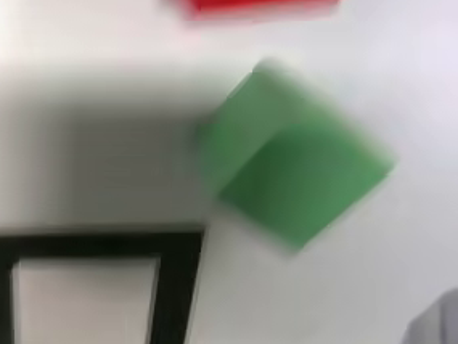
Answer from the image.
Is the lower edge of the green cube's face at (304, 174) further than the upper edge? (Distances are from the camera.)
yes
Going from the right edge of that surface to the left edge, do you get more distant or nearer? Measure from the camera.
nearer
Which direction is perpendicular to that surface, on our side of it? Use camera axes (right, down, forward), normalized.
x=0.25, y=0.48, z=-0.84
